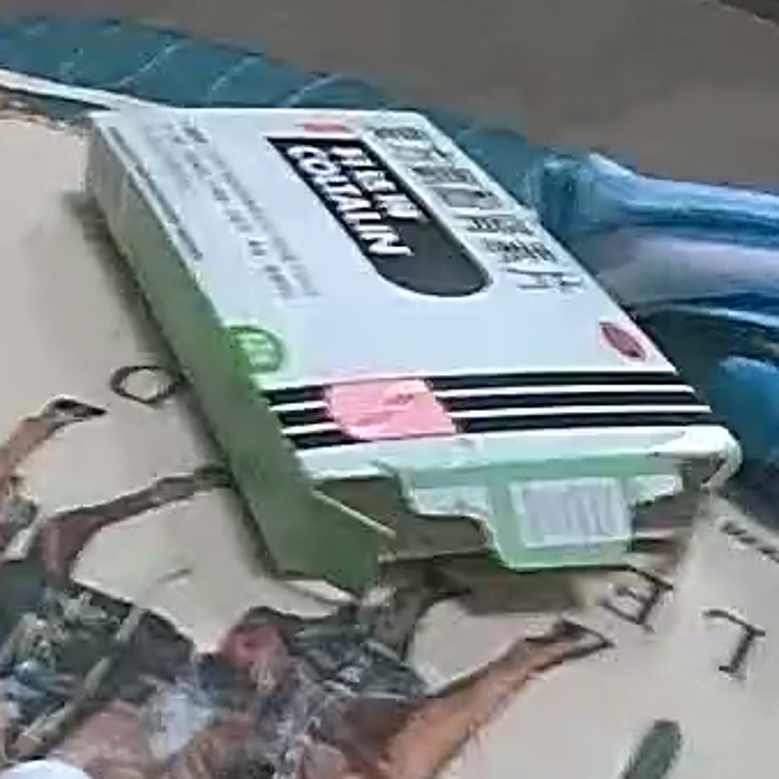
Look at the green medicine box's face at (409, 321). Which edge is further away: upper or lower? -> The upper edge
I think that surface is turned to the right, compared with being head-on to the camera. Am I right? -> Yes
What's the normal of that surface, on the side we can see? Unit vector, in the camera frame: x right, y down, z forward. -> [0.14, -0.81, -0.56]
